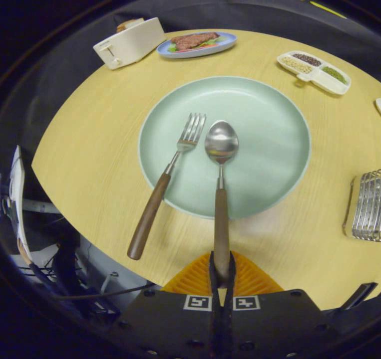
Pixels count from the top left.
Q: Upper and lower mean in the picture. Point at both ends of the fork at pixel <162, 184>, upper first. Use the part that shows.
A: <205, 113> and <132, 259>
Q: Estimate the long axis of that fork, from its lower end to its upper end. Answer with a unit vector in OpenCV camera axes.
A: x=0.31, y=-0.82, z=0.49
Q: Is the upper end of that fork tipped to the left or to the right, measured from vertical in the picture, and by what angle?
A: right by 26 degrees
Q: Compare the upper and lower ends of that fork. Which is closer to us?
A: lower
